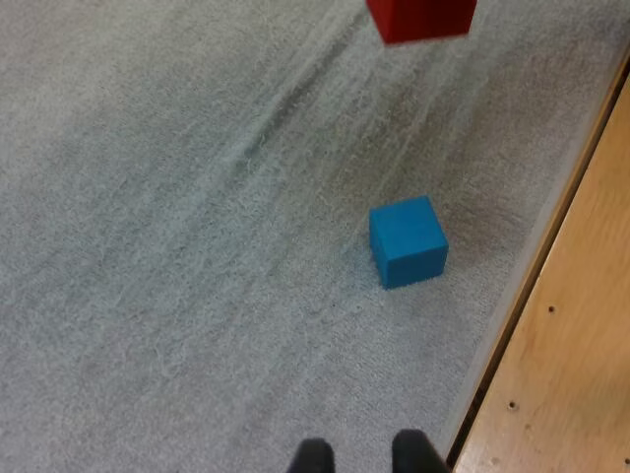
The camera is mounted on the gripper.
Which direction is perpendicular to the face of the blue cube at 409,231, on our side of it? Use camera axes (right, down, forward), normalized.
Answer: (-0.14, -0.53, -0.84)
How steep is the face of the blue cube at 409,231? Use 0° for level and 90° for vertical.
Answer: 2°.
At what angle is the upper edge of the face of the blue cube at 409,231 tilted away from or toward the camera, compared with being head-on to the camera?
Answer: Away from the camera by 32°.
